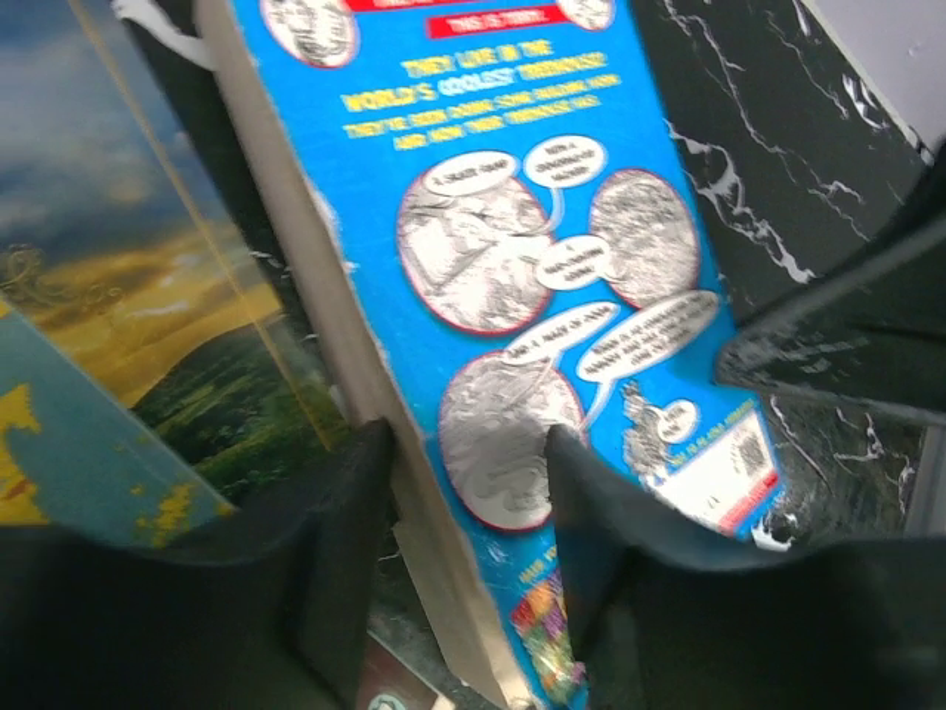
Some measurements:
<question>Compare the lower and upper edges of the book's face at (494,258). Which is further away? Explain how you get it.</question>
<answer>Normal (right, down, forward): (0.45, -0.11, -0.89)
Result: upper</answer>
